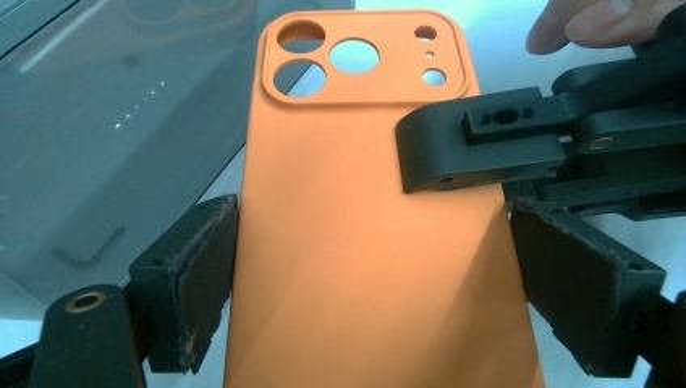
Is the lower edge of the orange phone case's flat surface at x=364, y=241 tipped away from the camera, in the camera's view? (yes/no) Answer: no
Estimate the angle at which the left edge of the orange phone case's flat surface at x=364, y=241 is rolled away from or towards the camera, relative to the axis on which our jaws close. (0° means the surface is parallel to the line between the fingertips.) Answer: 0°
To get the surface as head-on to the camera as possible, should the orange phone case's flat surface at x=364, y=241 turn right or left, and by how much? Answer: turn it 4° left
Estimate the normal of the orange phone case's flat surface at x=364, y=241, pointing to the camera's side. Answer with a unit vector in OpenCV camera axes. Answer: (0.01, -0.37, -0.93)
